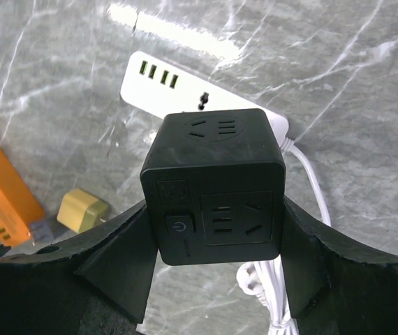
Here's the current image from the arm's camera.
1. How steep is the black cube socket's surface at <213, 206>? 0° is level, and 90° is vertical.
17 deg
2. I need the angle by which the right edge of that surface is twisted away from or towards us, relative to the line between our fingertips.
away by 2 deg
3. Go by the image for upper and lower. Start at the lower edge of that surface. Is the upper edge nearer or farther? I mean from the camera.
nearer
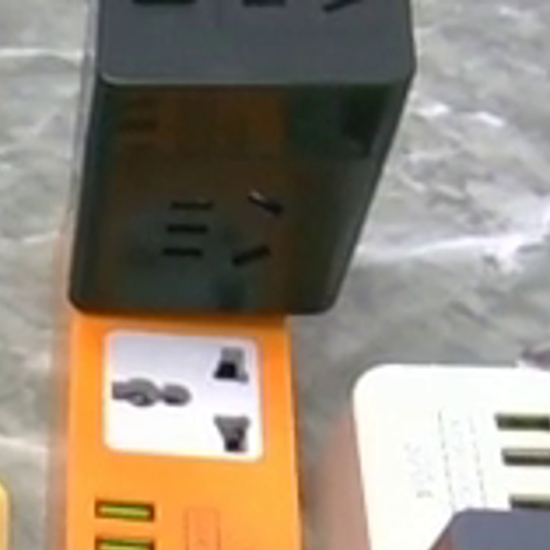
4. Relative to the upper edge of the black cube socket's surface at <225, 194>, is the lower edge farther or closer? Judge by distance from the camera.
farther
